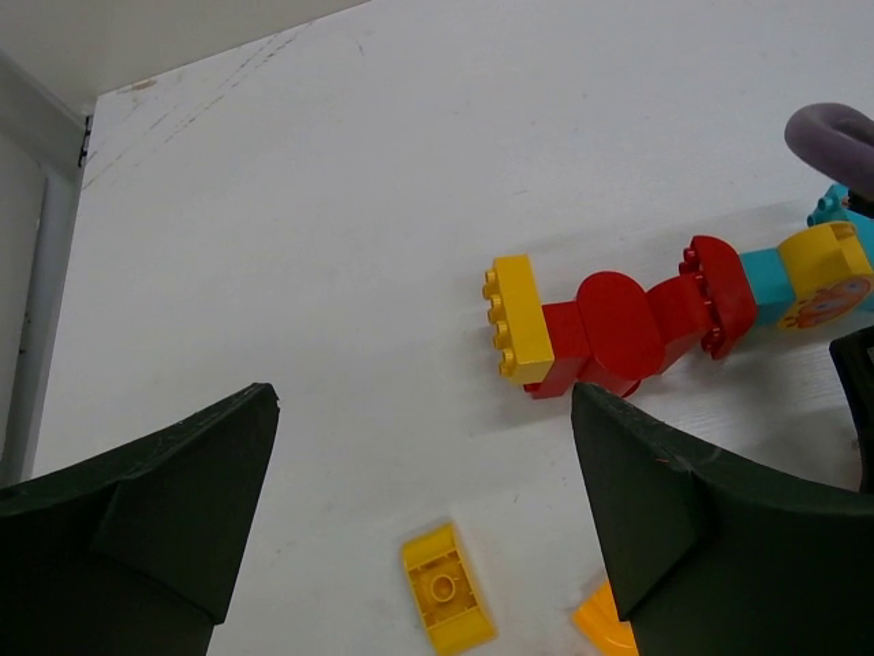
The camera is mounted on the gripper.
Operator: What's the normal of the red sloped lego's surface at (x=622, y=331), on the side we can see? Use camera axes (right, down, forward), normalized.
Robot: (-0.01, -0.44, -0.90)
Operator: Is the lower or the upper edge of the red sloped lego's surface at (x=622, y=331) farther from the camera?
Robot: The upper edge
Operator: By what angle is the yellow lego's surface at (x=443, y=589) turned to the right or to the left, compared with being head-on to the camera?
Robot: To the left by 10°
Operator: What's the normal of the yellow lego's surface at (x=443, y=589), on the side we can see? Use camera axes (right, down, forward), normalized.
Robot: (-0.19, -0.47, -0.86)
